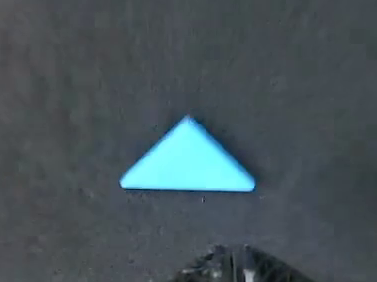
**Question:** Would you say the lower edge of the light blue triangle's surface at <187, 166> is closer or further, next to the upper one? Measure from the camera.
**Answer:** further

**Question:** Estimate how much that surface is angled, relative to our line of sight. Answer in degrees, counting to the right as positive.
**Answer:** -7

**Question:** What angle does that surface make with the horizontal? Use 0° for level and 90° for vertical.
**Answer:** 3 degrees

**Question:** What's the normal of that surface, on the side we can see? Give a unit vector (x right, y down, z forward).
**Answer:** x=-0.11, y=0.28, z=-0.96

